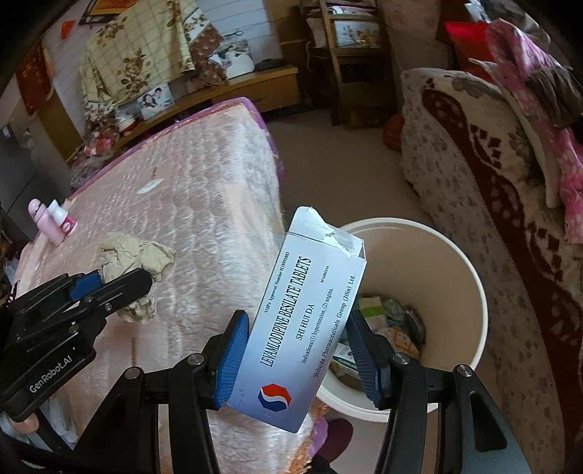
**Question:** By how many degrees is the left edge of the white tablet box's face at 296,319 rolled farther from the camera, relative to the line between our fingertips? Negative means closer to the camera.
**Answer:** 2

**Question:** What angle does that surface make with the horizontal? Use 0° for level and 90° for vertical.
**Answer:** 25 deg

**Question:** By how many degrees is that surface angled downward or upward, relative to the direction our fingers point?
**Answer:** up by 24 deg

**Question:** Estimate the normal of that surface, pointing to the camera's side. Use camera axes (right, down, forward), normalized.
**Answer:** x=-0.05, y=-0.26, z=-0.96

